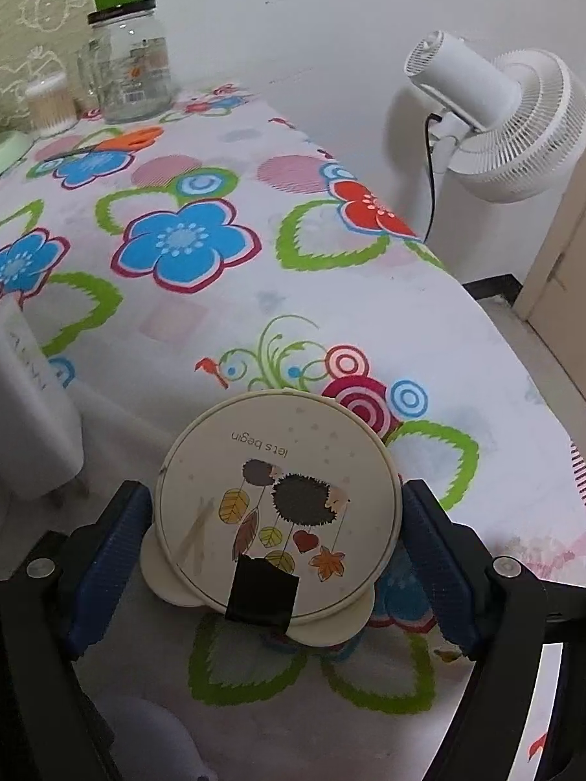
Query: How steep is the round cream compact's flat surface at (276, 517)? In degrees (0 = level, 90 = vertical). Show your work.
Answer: Normal (right, down, forward): (0.01, -0.51, -0.86)
Up: (0.01, -0.53, -0.85)
Result: 1°
